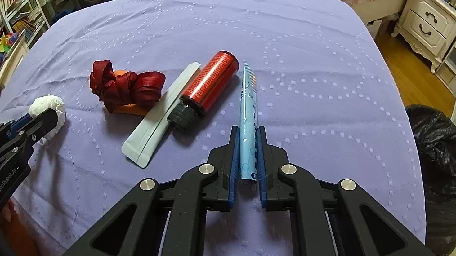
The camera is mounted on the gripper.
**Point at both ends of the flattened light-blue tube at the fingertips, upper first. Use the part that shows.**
(249, 63) and (247, 181)

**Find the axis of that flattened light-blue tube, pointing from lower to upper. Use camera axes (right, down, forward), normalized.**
[0.08, -0.86, 0.50]

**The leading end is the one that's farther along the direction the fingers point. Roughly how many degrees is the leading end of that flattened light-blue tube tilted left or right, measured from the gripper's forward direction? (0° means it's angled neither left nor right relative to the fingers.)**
Right by 1 degree

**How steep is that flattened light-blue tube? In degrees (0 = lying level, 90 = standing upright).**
4 degrees

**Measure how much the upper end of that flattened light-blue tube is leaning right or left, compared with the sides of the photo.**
Right by 1 degree

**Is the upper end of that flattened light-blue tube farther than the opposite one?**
Yes

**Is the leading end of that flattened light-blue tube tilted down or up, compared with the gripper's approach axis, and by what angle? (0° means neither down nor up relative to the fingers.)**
Up by 32 degrees

